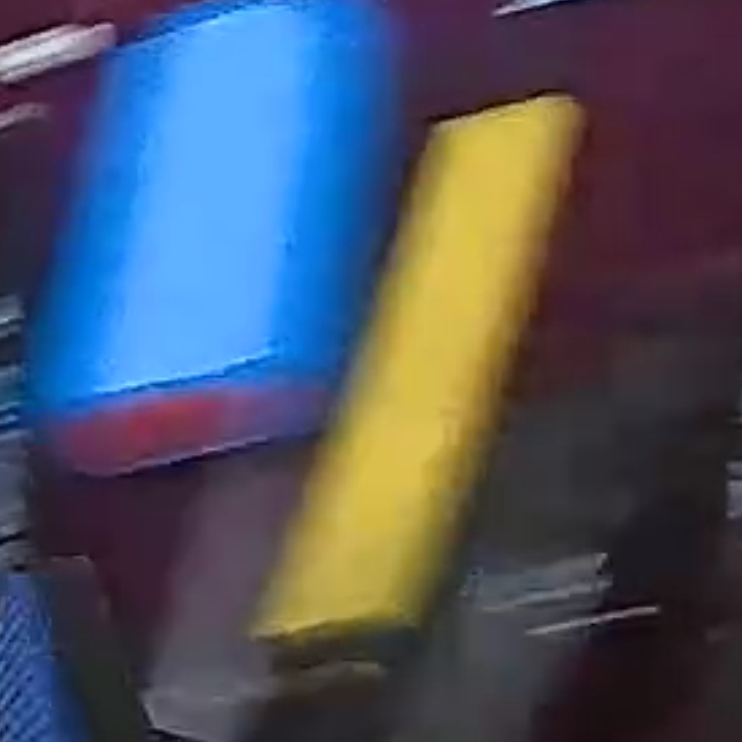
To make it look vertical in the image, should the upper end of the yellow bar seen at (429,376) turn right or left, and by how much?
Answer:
turn it left by 19°
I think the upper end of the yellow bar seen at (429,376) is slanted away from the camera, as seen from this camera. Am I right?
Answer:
yes
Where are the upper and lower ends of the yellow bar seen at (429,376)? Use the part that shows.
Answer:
(522,79) and (320,668)
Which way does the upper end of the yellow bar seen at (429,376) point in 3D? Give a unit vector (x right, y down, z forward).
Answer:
[0.30, -0.81, 0.50]
